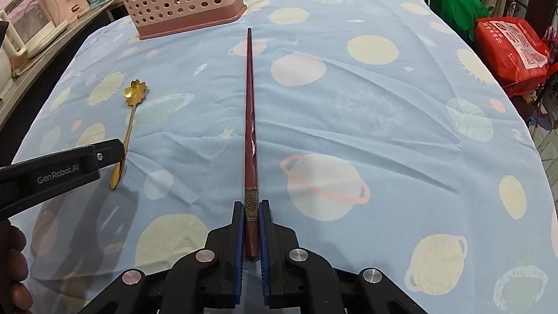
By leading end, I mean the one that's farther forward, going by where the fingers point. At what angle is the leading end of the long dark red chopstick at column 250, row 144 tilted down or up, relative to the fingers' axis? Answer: up by 38°
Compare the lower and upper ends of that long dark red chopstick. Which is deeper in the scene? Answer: upper
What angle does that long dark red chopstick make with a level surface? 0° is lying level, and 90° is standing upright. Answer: 1°
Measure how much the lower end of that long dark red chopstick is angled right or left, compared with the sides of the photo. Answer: right by 1°
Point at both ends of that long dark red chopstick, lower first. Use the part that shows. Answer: column 252, row 260 and column 249, row 28
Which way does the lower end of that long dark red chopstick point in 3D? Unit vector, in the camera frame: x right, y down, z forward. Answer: (0.08, 0.81, -0.58)
